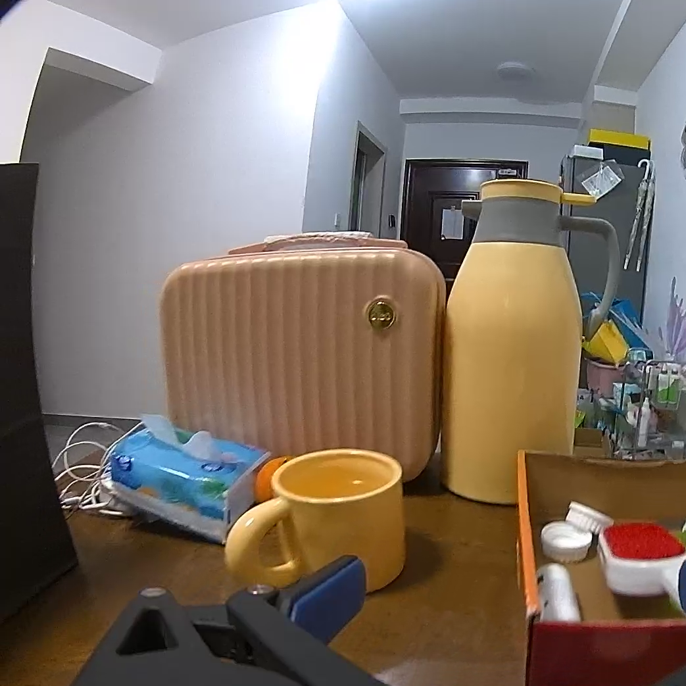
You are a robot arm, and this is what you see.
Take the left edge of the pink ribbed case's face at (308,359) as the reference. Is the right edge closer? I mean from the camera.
yes

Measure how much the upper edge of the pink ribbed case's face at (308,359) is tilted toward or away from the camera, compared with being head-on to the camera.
toward by 10 deg

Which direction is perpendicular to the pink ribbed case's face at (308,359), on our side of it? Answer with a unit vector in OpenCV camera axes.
[-0.28, 0.13, -0.95]

